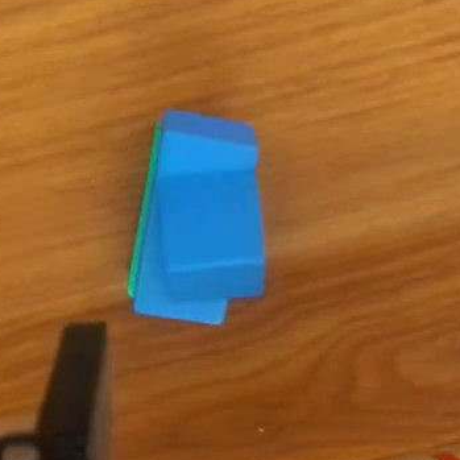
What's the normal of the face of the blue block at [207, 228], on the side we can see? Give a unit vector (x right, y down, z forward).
[-0.02, -0.41, -0.91]
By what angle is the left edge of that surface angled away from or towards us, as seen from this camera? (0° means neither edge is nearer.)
2° away
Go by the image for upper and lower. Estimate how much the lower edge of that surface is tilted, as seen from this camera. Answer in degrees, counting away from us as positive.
-24
